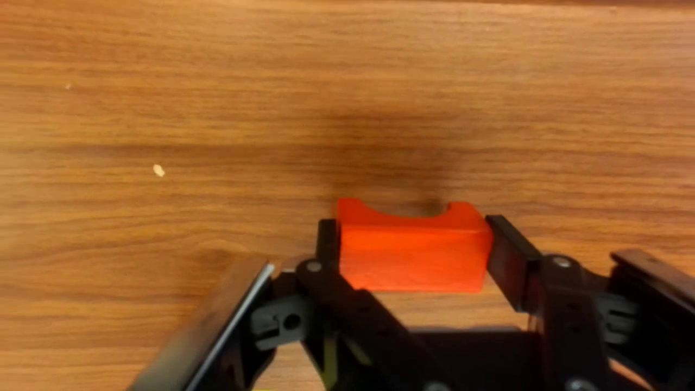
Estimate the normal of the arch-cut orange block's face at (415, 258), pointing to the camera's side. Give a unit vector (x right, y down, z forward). x=0.04, y=0.30, z=-0.95
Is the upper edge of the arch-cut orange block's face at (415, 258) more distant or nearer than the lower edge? Nearer.
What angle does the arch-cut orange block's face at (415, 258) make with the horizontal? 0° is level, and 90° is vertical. 3°.
